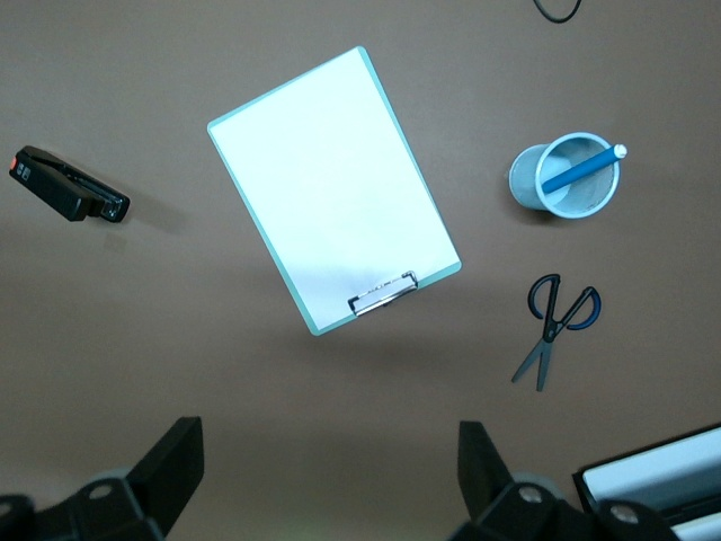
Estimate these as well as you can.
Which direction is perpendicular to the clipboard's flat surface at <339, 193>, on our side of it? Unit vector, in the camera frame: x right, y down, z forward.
(-0.03, 0.15, -0.99)

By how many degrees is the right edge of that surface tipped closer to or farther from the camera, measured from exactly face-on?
Closer by 4°

